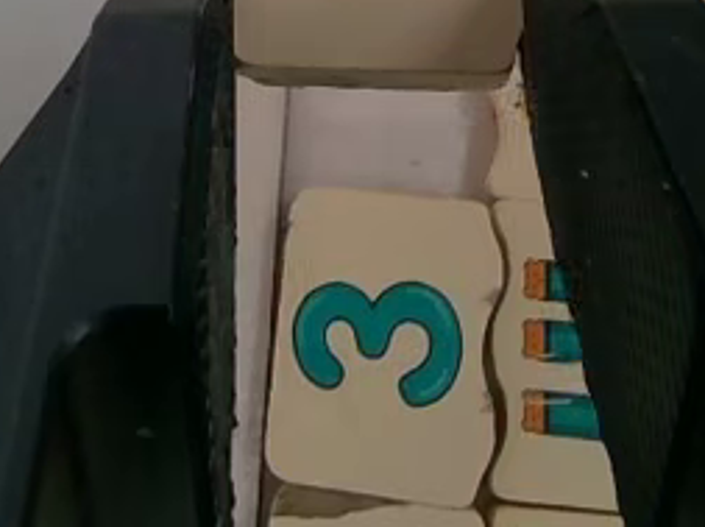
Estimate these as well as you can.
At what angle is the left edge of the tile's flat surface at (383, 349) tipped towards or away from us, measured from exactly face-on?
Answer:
0°
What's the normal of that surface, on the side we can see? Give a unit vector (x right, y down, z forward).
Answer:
[-0.02, -0.05, -1.00]
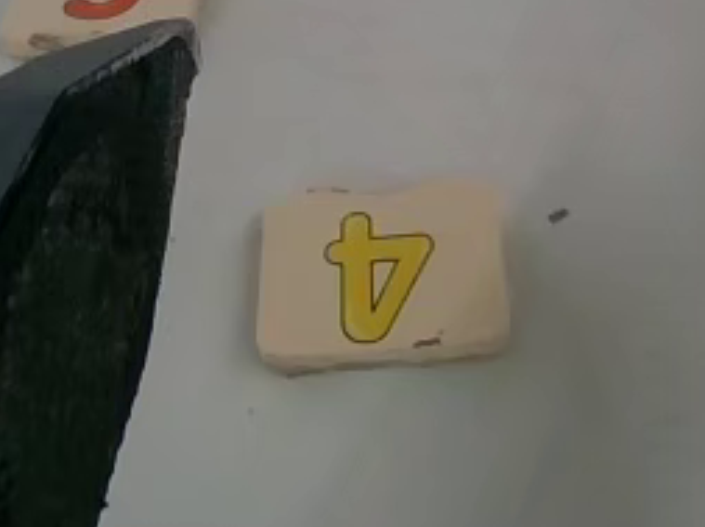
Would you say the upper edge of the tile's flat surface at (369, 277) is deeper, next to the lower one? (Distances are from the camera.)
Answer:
Yes
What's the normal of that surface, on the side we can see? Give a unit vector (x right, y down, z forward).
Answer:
[-0.09, -0.55, -0.83]
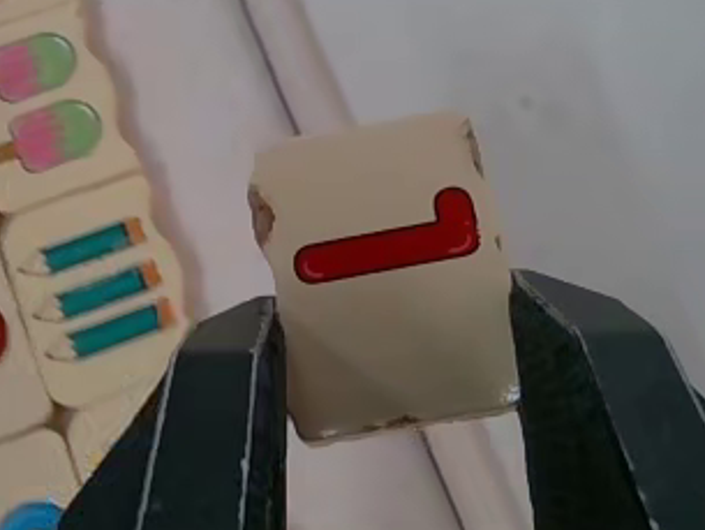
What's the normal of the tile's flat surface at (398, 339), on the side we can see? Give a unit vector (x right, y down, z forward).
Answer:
[-0.02, 0.00, -1.00]
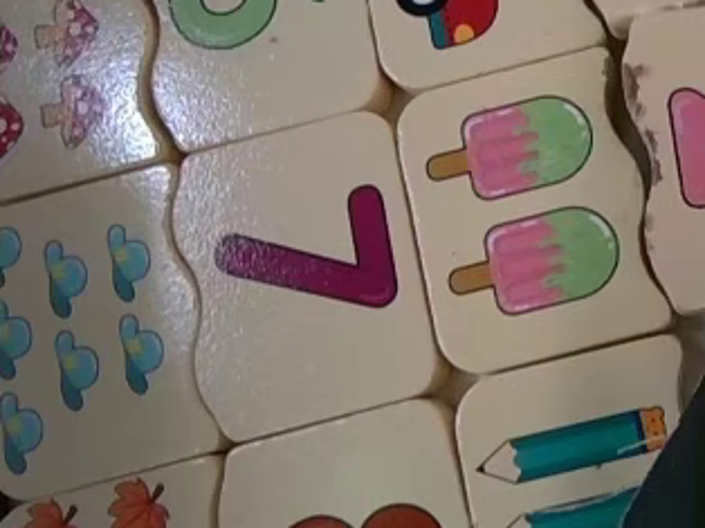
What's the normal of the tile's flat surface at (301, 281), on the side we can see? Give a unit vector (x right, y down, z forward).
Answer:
[-0.44, -0.15, -0.89]
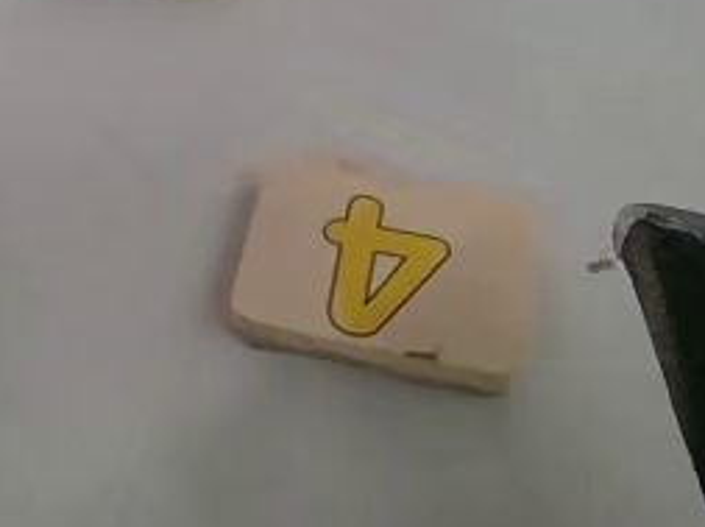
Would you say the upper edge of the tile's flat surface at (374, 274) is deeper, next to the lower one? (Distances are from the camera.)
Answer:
Yes
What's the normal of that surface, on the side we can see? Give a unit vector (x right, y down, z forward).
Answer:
[0.11, -0.60, -0.80]
